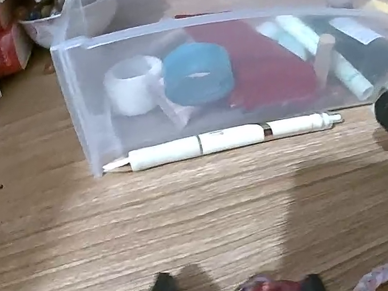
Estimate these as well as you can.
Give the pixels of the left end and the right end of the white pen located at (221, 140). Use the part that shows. (103, 170) and (342, 117)
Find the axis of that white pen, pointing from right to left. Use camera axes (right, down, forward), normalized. x=-0.96, y=0.22, z=-0.16
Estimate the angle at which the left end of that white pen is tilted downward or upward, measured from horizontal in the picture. 13° downward
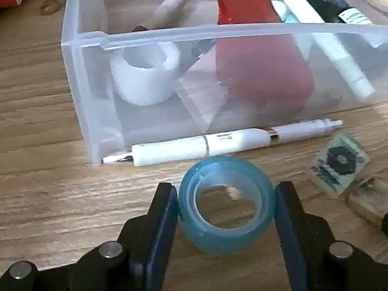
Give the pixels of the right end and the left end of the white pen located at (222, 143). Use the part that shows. (342, 123) and (102, 160)
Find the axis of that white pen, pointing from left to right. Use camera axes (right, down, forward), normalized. x=0.96, y=-0.14, z=0.23
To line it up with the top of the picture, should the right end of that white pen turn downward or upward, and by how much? turn it 9° downward
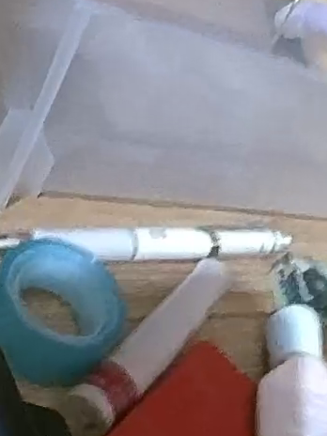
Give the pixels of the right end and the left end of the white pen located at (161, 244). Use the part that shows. (290, 244) and (29, 242)
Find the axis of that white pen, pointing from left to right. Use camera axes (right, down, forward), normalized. x=0.76, y=0.03, z=0.64
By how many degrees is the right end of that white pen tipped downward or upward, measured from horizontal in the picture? 1° downward
